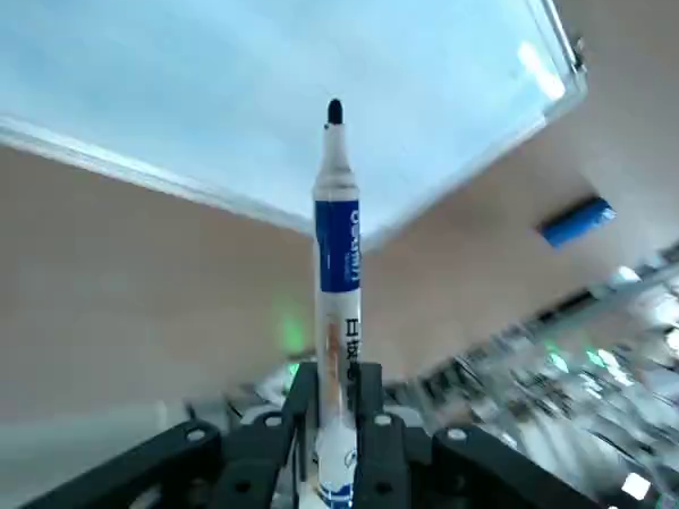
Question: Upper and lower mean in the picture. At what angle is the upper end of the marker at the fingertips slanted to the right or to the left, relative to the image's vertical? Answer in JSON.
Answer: {"direction": "none", "degrees": 0}

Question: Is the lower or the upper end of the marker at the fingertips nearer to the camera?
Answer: The upper end.

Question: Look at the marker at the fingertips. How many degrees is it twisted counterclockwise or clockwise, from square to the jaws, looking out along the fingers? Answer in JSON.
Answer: {"direction": "CW", "degrees": 1}

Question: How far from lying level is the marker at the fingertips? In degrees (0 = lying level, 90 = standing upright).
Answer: 48°.

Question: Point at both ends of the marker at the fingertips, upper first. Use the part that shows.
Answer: column 334, row 99 and column 337, row 508

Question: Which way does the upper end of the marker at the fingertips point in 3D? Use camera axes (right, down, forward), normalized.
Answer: [-0.01, -0.98, -0.17]

